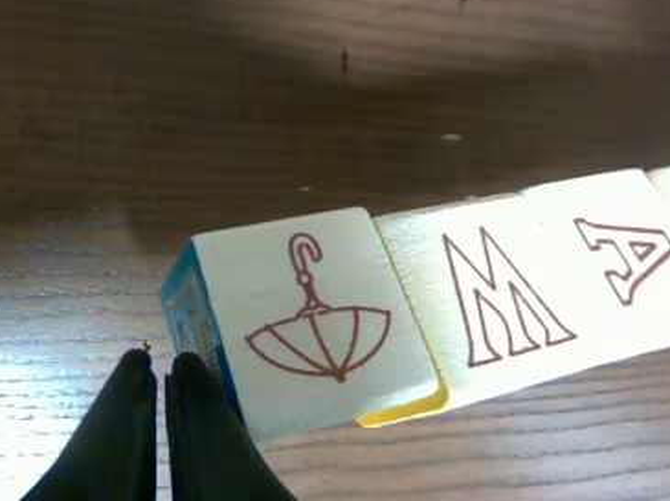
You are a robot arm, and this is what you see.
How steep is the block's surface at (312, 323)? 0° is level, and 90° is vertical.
35 deg
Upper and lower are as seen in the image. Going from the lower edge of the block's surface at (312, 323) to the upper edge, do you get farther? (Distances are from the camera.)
yes
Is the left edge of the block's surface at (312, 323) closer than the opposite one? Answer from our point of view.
yes
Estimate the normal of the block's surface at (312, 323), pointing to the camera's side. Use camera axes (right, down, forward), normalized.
[0.41, -0.37, -0.83]
